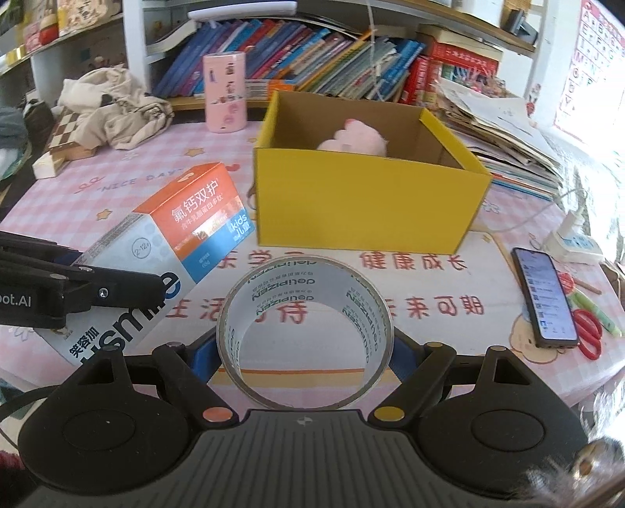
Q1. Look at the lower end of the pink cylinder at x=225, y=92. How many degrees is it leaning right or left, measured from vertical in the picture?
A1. Right by 3 deg

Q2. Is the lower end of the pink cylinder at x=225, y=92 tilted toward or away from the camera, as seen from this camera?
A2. Away

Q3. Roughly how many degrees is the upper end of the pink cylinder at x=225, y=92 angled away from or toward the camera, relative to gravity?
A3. Away by 1 deg

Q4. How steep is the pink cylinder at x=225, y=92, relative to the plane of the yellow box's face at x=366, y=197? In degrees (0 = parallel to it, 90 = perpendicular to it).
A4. 2 deg

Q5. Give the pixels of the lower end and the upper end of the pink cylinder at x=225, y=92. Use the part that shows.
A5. x=228, y=132 and x=224, y=52

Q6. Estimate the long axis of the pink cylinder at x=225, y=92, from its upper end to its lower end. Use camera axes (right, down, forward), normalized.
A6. (-0.08, 0.71, 0.70)

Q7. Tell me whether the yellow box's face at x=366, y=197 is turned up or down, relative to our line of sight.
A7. Down

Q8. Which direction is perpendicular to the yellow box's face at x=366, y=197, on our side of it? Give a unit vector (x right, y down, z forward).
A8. (0.03, 0.73, -0.68)

